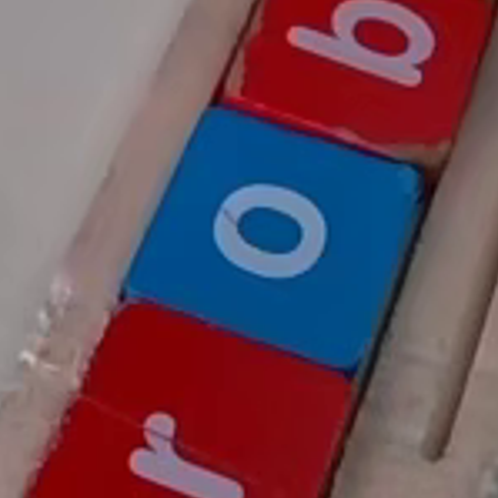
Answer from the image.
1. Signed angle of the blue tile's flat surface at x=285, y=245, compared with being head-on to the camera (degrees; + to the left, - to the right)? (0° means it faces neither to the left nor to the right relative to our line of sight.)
-8
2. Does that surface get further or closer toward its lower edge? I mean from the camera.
Closer
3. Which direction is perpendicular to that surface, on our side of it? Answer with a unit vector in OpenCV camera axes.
[0.10, -0.48, -0.87]
